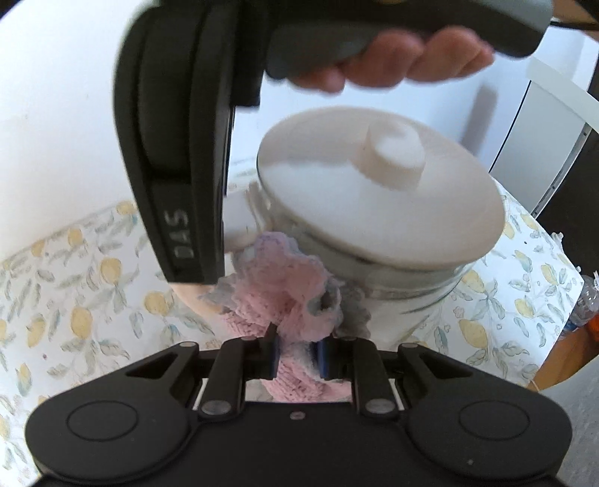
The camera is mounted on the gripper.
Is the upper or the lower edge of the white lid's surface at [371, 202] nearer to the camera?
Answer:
lower
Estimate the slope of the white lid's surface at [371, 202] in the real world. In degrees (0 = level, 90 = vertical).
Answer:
2°
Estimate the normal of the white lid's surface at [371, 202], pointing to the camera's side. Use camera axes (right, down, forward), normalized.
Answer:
(0.06, -0.61, -0.79)
